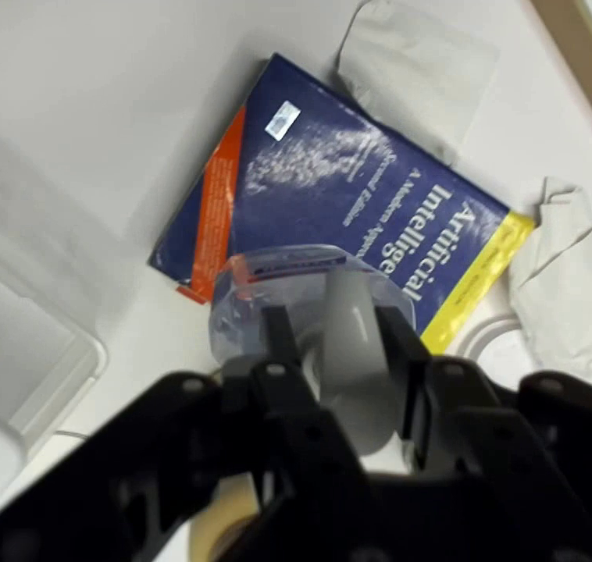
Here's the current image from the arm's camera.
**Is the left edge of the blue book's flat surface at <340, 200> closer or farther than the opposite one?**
closer

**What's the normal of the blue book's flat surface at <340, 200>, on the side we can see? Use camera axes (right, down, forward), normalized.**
x=0.15, y=0.20, z=-0.97

